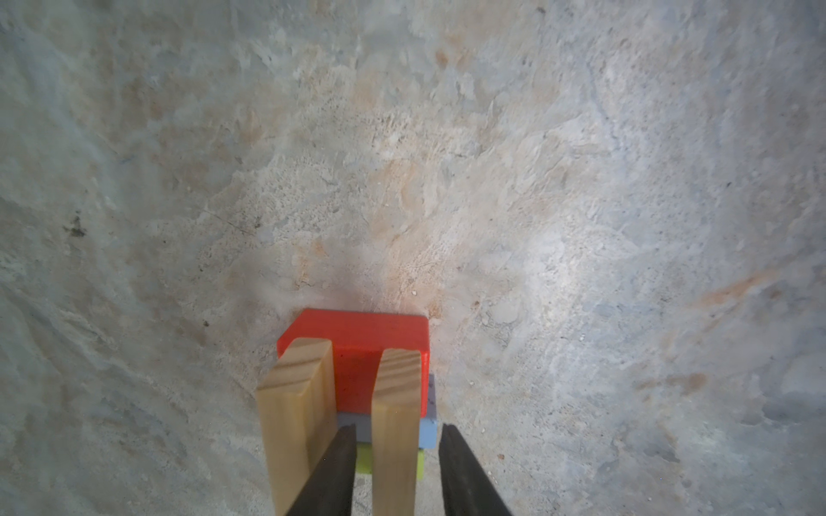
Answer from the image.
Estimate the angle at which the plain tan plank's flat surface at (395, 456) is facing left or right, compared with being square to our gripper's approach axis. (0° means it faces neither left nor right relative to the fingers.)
4 degrees left
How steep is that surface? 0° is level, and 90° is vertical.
2 degrees
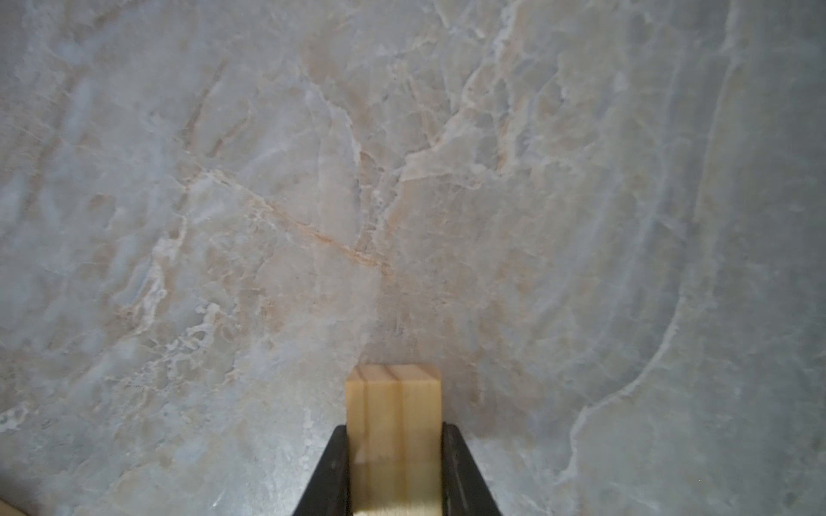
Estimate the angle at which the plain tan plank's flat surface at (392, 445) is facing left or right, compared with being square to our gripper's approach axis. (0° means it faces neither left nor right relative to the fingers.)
1 degree left
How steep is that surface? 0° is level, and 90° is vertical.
8 degrees
